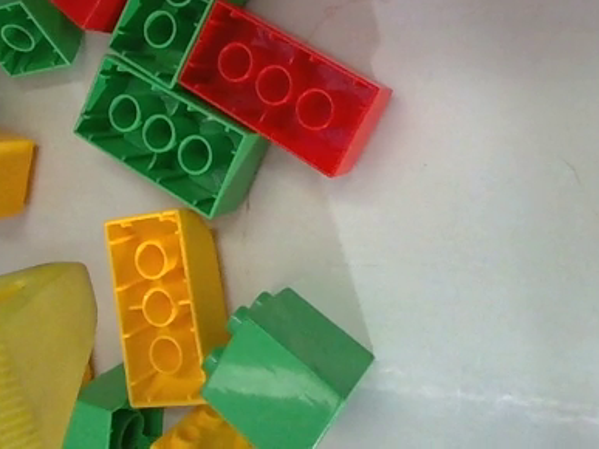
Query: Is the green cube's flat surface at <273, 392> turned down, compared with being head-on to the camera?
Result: yep
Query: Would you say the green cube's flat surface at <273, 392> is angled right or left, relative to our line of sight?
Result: left
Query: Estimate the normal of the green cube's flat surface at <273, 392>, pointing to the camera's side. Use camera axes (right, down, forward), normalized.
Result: (-0.39, 0.17, -0.91)
